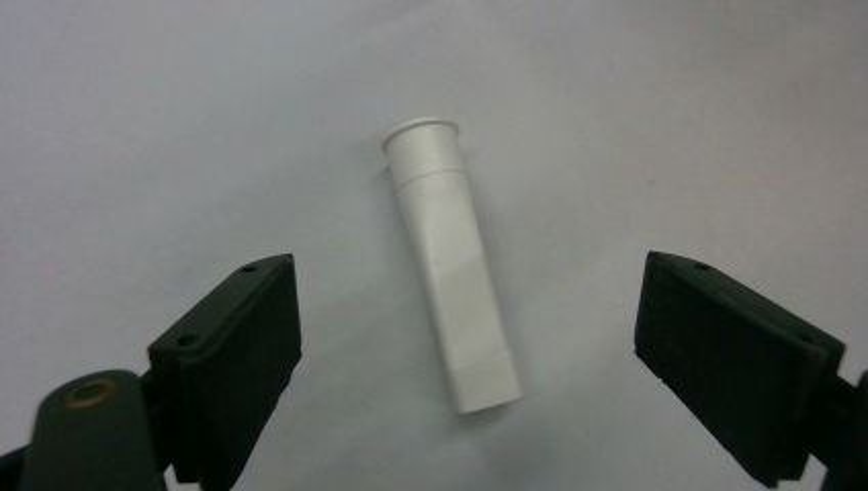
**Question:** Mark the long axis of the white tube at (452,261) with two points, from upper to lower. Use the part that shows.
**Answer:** (415,120) and (490,406)

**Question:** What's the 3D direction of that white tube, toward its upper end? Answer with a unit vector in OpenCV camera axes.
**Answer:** x=-0.24, y=-0.95, z=0.19

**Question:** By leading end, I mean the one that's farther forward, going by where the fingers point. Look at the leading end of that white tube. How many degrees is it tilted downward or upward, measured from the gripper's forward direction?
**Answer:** 61 degrees upward.

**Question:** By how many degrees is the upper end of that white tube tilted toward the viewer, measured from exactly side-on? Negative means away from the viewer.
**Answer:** -9

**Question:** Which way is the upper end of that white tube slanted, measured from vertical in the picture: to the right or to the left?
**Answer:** To the left.

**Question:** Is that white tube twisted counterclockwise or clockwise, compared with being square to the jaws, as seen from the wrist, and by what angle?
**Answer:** 16 degrees counterclockwise.

